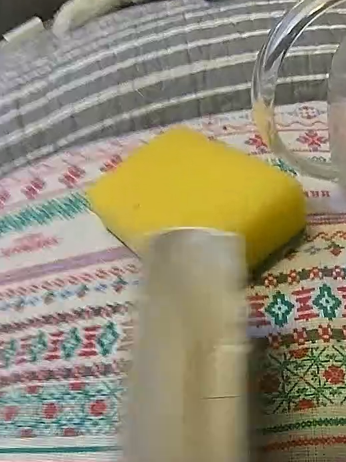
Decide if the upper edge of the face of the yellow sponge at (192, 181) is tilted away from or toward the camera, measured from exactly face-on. away
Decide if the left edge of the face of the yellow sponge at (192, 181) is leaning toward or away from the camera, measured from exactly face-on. away
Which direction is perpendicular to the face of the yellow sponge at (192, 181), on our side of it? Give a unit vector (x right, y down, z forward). x=-0.36, y=-0.63, z=-0.68
